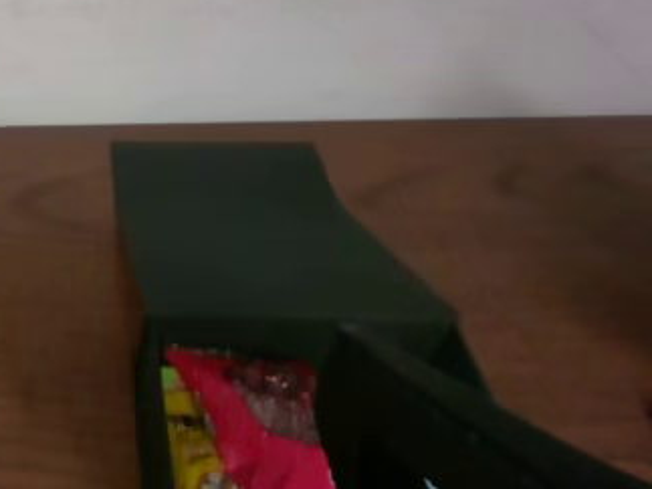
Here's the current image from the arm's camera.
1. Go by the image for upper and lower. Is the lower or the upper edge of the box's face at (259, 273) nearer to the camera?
Lower.
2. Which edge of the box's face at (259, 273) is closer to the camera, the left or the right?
Left.
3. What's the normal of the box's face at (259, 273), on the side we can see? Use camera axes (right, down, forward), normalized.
[0.12, -0.90, -0.41]
